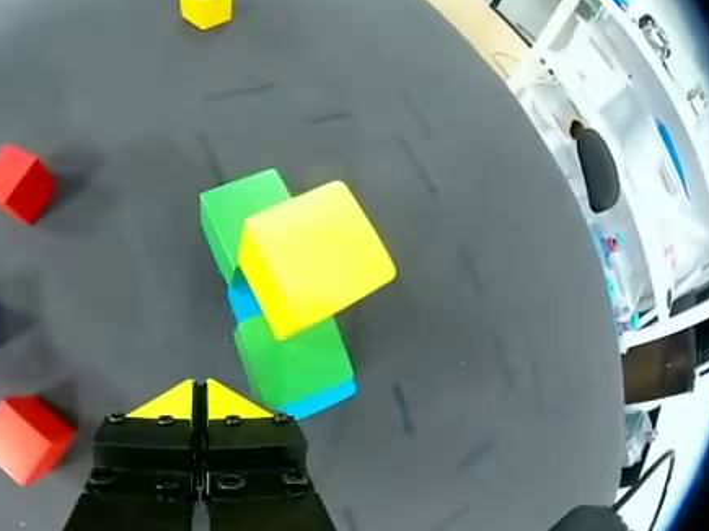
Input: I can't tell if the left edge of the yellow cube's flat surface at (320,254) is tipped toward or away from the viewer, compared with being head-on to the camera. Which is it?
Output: toward
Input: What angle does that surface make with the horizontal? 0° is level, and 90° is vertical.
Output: 1°
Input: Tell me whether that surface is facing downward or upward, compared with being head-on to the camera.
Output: up
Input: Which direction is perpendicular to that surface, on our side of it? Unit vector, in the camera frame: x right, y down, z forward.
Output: x=0.37, y=-0.28, z=-0.88
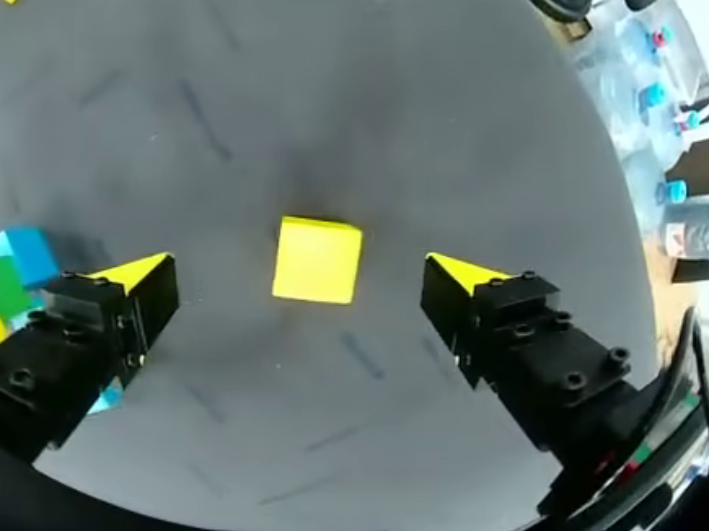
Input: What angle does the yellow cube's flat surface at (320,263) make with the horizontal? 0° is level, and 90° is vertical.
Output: 1°
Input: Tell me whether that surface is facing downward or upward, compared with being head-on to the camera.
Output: down
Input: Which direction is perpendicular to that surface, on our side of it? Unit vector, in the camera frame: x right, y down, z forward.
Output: x=0.19, y=0.20, z=-0.96
